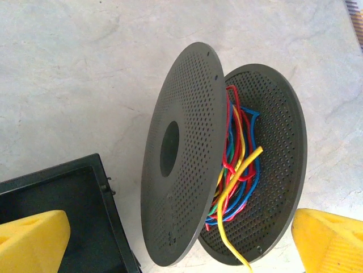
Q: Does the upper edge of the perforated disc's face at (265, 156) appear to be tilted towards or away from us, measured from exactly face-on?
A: away
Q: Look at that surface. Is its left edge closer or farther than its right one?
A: farther
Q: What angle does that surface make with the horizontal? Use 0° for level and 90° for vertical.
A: 88 degrees
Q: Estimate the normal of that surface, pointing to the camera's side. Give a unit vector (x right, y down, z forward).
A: (-0.91, -0.20, -0.38)
